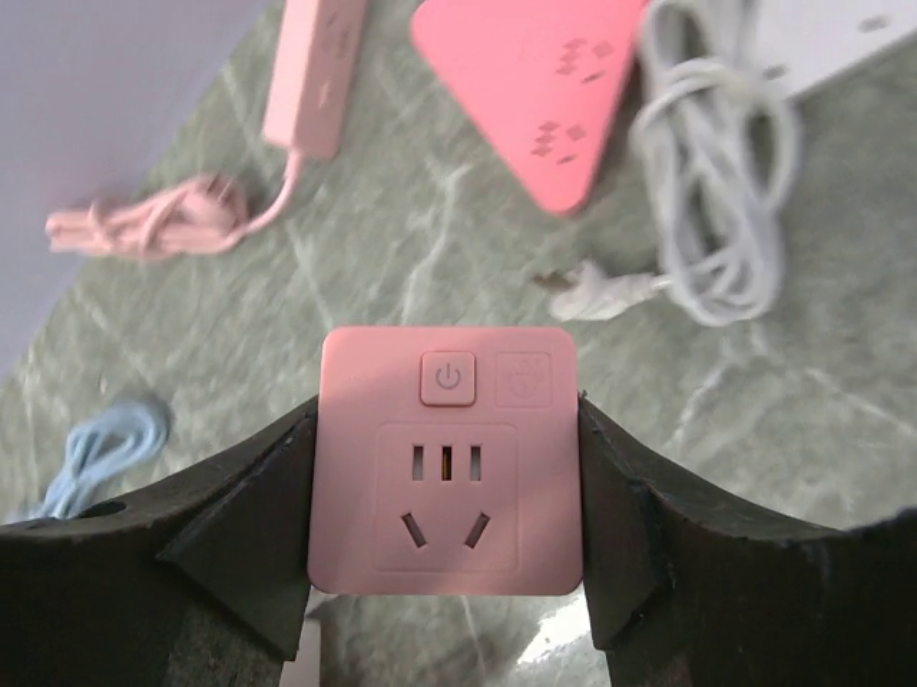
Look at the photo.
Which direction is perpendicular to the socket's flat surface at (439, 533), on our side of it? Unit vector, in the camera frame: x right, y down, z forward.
[-0.03, -0.24, -0.97]

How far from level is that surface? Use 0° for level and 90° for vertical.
28 degrees

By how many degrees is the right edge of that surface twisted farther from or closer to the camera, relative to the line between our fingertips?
0 degrees

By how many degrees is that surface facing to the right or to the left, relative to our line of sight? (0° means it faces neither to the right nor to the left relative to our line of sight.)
3 degrees left

